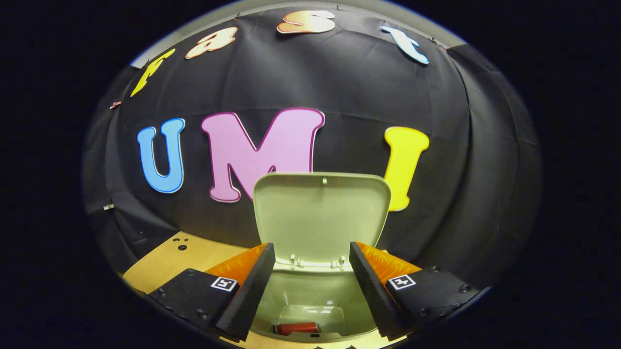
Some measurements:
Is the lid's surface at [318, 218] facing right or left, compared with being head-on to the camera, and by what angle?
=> 0 deg.
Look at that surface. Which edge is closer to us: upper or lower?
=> Upper.
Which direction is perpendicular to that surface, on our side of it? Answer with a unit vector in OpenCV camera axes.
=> x=-0.05, y=0.23, z=-0.97
